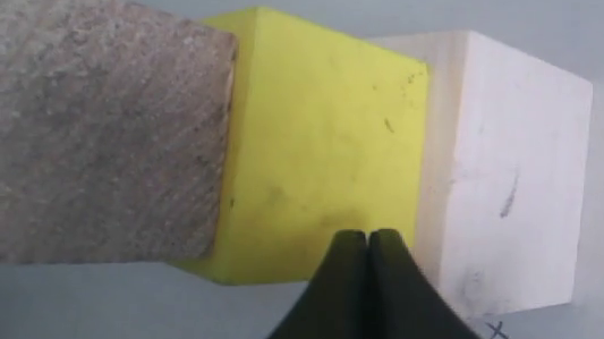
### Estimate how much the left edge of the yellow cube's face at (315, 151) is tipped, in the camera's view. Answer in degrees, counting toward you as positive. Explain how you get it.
Normal (right, down, forward): (0.60, 0.08, -0.79)
Result: 38

